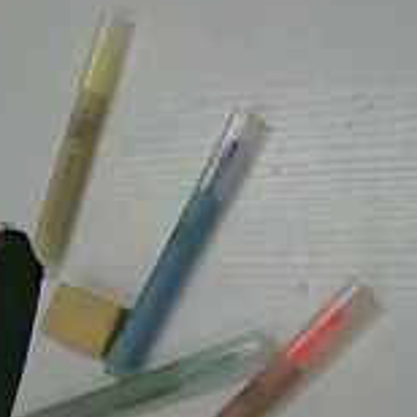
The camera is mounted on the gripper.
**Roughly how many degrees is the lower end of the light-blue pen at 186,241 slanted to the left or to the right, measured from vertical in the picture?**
To the left by 28 degrees.

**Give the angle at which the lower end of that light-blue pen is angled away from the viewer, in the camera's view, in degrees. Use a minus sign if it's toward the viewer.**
-3

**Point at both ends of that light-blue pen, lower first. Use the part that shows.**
115,375 and 254,113

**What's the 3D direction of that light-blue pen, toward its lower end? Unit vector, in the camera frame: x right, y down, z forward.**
[-0.46, 0.88, -0.08]

